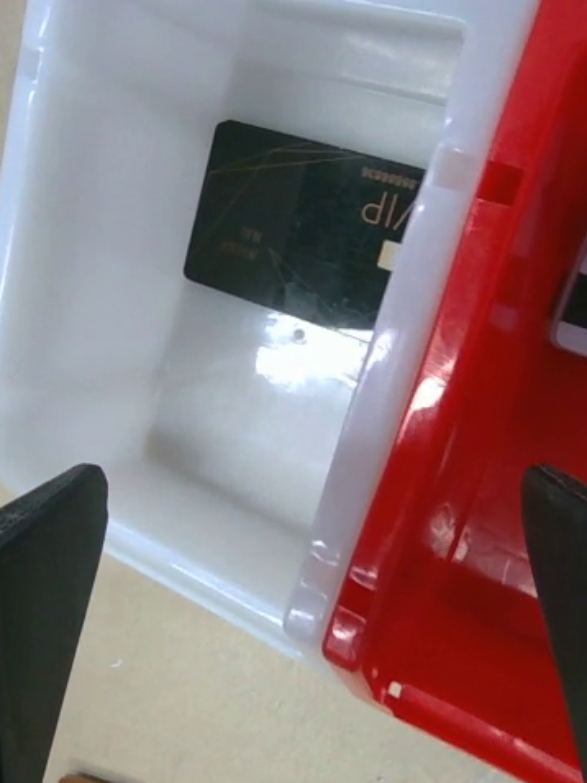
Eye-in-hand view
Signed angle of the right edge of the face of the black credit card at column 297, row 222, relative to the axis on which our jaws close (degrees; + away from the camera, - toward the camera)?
-24
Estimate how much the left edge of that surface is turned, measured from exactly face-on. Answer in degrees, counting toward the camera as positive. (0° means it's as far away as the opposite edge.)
-26
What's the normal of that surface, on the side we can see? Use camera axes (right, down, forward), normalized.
x=-0.44, y=0.12, z=-0.89
